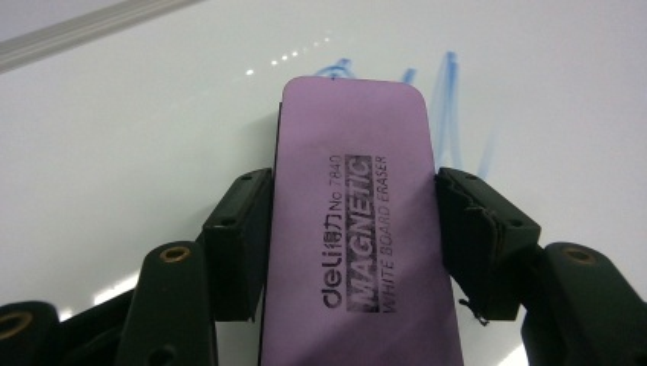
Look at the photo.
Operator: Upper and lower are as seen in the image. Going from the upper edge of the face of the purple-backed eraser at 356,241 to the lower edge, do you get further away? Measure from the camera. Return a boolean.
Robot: false
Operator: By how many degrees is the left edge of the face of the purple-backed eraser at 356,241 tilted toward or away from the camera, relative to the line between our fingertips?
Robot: 3 deg toward
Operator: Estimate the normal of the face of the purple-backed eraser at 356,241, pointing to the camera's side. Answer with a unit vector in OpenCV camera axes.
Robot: (0.05, -0.41, -0.91)
